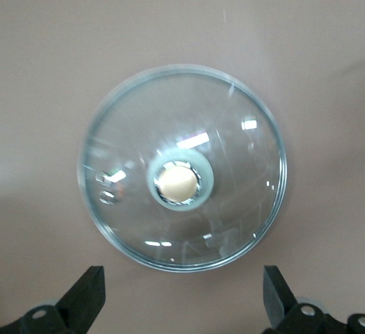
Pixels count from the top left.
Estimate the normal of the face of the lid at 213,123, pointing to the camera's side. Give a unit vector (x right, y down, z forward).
(-0.08, 0.10, -0.99)

